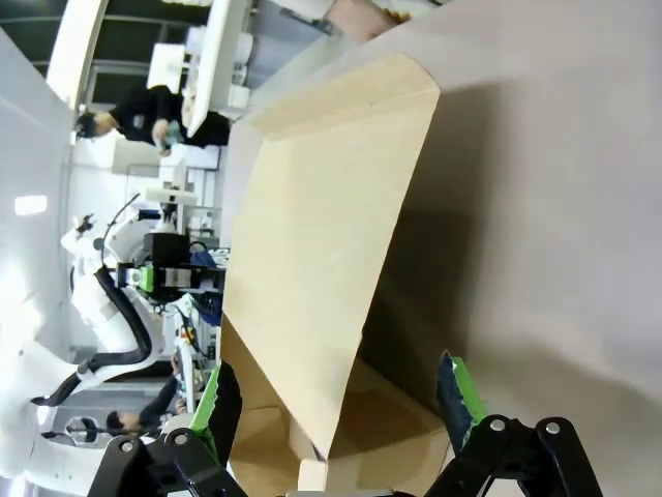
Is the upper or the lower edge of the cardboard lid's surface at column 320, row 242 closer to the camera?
the lower edge
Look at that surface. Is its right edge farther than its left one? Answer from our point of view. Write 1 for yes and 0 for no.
0
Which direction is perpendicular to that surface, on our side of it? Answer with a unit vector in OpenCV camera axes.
[-0.84, -0.21, -0.49]
